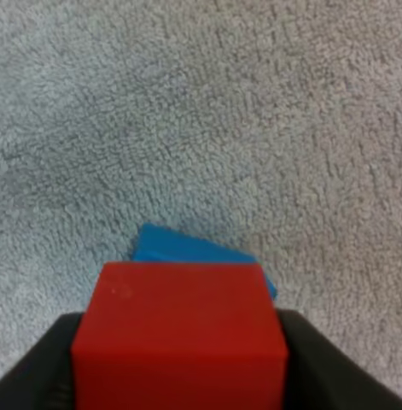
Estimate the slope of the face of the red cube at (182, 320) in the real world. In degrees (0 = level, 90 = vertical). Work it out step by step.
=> Normal (right, down, forward): (0.02, -0.94, -0.33)
Up: (0.15, 0.14, -0.98)
Result: 79°
